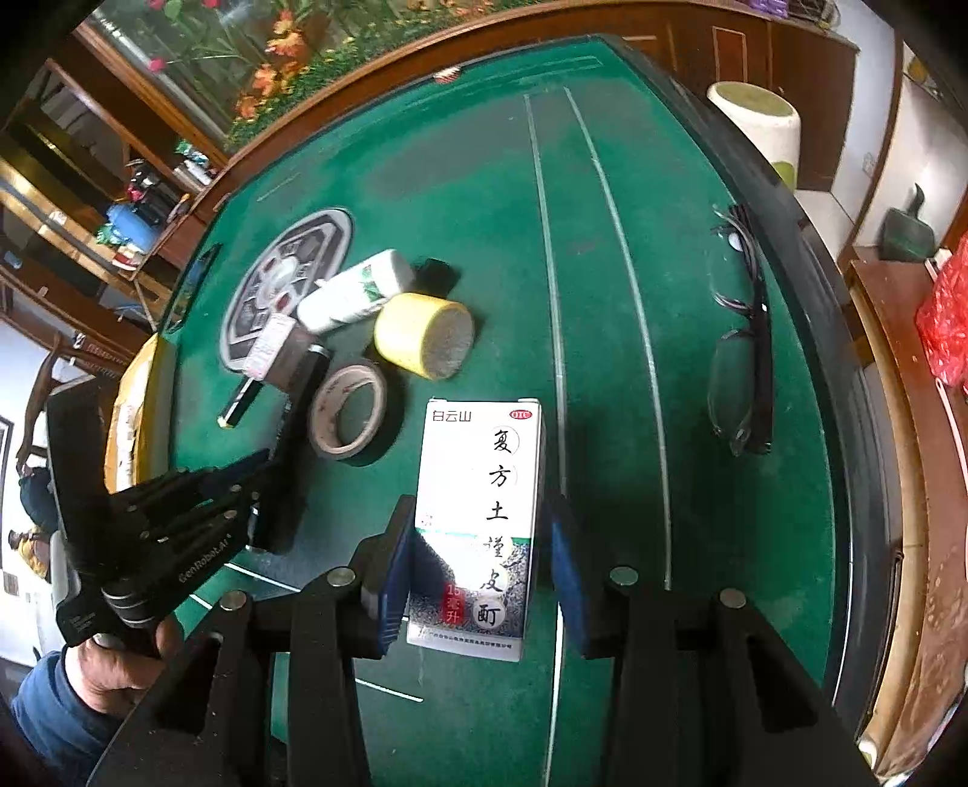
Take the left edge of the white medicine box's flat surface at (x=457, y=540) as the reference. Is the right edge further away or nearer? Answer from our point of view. Nearer
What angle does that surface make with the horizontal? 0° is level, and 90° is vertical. 6 deg
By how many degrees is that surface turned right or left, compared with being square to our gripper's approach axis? Left by 19 deg
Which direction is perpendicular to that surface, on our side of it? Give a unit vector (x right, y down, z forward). (-0.27, -0.31, -0.91)
